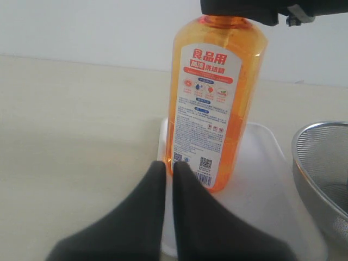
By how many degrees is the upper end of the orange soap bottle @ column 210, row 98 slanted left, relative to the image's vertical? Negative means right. -8
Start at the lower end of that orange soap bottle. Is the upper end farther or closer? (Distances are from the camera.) closer
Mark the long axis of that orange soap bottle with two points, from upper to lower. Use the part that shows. column 225, row 0 and column 196, row 189
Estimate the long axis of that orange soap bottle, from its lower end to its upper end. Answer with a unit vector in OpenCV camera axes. [0.07, -0.85, -0.51]
